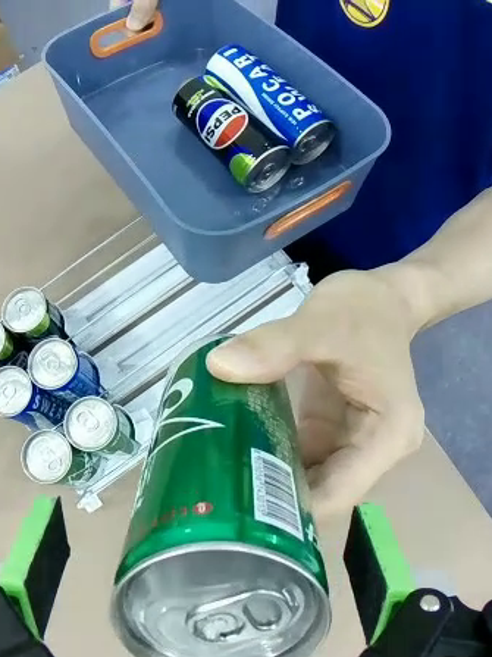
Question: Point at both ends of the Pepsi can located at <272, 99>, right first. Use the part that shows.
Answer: <325, 148> and <216, 51>

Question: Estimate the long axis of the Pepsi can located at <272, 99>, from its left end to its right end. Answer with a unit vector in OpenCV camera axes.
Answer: x=0.57, y=0.76, z=-0.30

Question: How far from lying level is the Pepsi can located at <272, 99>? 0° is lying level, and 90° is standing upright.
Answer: 3 degrees

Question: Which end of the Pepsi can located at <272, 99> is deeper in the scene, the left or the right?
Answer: left

